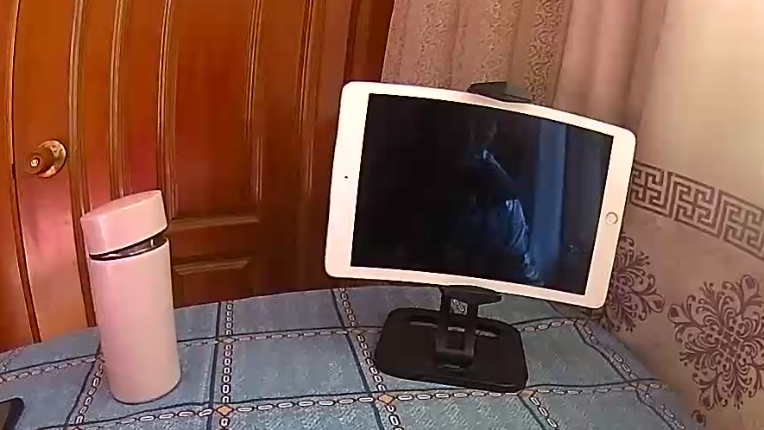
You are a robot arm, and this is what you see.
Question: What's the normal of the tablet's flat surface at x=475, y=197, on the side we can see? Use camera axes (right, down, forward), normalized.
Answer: x=0.00, y=0.03, z=-1.00

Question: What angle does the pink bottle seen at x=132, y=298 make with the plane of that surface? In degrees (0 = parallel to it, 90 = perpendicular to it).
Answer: 10°

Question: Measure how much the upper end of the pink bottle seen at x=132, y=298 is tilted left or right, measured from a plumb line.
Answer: right by 1°

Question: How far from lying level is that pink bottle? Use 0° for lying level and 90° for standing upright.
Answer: 88°

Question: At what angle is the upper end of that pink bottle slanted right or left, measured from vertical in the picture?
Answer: left by 7°

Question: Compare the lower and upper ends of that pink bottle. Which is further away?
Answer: lower

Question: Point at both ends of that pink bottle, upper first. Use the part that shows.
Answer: x=123, y=196 and x=148, y=400

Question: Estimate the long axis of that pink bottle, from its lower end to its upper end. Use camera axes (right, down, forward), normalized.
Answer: x=0.10, y=-0.97, z=-0.21

